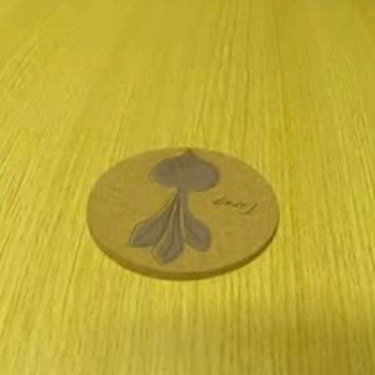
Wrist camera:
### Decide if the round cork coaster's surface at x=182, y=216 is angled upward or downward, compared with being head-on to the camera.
Upward.

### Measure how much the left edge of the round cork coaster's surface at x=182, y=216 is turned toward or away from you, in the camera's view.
1 deg toward me.

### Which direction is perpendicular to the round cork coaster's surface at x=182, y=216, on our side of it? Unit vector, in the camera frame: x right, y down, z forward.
[0.02, -0.75, -0.66]

